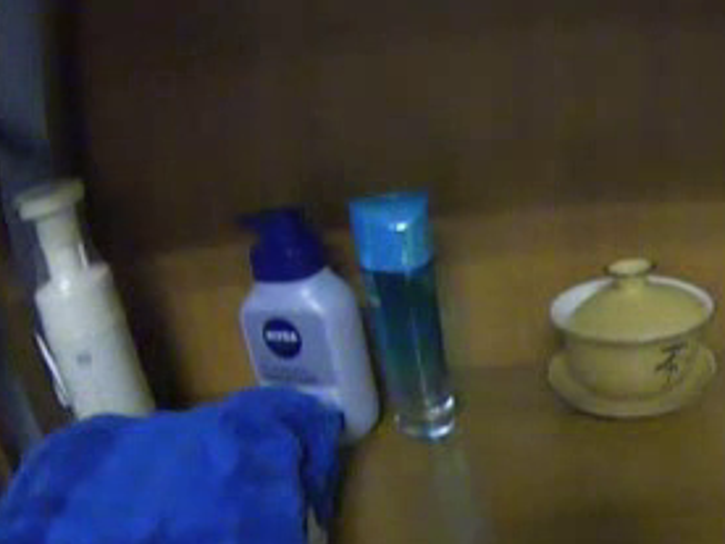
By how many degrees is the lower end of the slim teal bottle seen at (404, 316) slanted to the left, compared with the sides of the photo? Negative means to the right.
-9
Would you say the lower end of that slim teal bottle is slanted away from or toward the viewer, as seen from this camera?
Away
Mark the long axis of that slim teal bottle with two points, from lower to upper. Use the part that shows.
(428, 439) and (388, 193)
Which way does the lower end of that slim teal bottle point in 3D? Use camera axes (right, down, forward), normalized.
(0.16, 0.94, 0.29)
